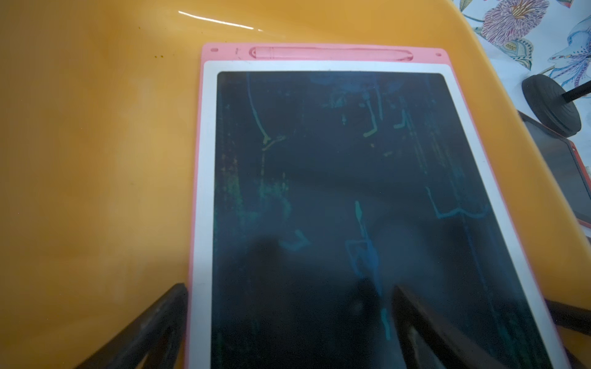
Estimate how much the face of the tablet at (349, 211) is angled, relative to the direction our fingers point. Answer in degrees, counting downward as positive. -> -45
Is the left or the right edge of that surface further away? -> the right edge
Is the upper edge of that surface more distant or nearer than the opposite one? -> more distant
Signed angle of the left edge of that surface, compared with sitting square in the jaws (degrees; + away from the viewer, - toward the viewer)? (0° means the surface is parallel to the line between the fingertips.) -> -6
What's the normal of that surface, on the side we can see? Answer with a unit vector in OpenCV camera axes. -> x=0.11, y=-0.29, z=-0.95
